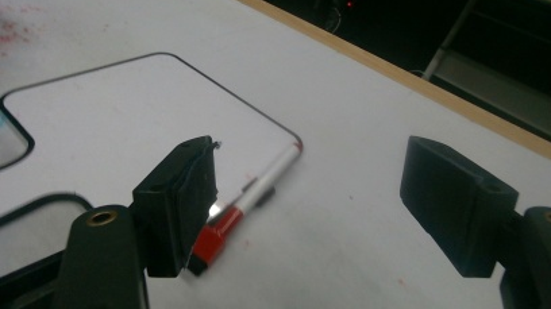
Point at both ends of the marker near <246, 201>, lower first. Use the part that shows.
<187, 267> and <300, 143>

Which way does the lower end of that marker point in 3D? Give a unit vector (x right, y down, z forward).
[-0.51, 0.52, -0.69]

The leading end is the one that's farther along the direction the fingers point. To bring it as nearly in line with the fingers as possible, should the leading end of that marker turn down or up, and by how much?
turn it down by 17 degrees

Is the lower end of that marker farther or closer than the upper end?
closer

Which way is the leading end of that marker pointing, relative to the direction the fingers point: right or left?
right

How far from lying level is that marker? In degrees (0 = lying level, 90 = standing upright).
1 degree

